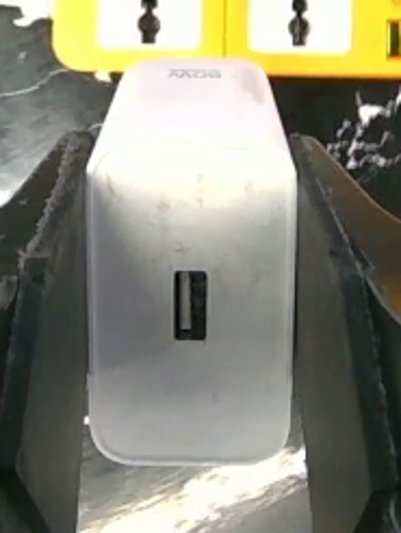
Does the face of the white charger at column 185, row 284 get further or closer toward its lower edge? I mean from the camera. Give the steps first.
Normal (right, down, forward): x=-0.04, y=0.37, z=-0.93
Result: Further
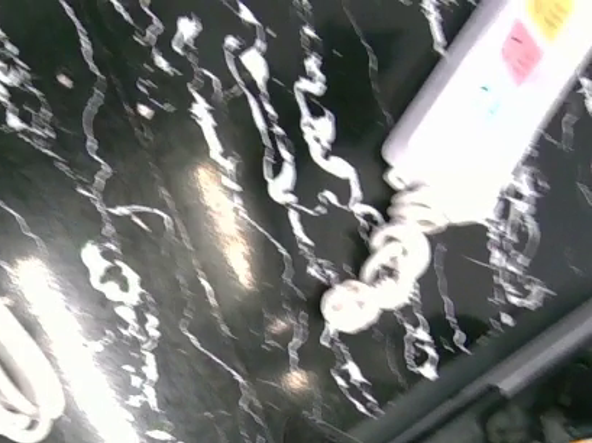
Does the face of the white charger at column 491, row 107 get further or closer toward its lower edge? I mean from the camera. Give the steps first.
Normal (right, down, forward): x=0.55, y=-0.07, z=-0.83
Result: Closer
